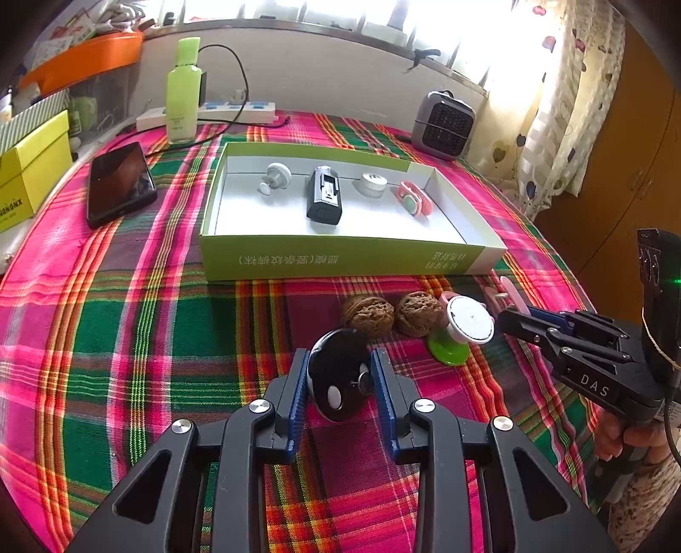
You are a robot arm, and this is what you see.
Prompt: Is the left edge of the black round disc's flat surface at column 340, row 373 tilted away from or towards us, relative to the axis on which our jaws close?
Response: Towards us

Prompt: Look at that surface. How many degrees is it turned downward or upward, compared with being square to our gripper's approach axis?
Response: Upward by 31°

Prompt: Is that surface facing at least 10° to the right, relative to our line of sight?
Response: Yes

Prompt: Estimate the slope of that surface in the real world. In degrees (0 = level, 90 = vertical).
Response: 26°

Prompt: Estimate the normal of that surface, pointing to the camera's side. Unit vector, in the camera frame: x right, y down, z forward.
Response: (0.45, -0.28, -0.85)

